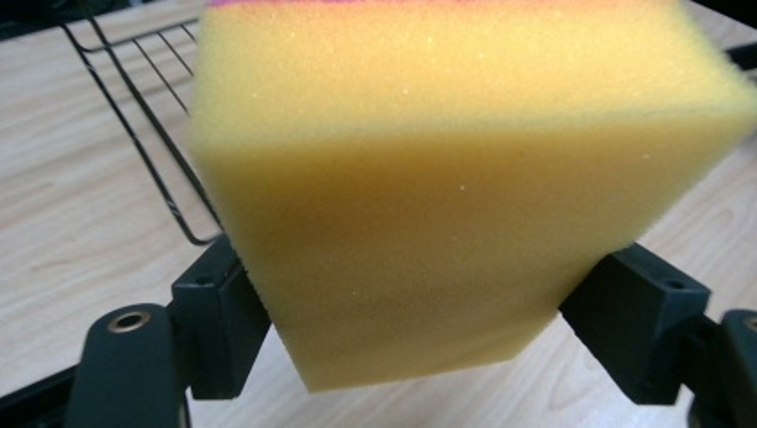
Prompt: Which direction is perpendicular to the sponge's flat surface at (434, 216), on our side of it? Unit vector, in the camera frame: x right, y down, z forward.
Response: [0.14, 0.80, -0.58]

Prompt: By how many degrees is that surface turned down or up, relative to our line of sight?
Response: 56° down

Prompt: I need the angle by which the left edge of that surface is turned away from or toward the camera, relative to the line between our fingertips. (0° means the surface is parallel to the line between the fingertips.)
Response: 8° toward the camera

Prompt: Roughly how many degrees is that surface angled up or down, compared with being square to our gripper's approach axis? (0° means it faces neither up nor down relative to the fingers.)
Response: 36° down

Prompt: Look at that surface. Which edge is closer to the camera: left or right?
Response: The left edge

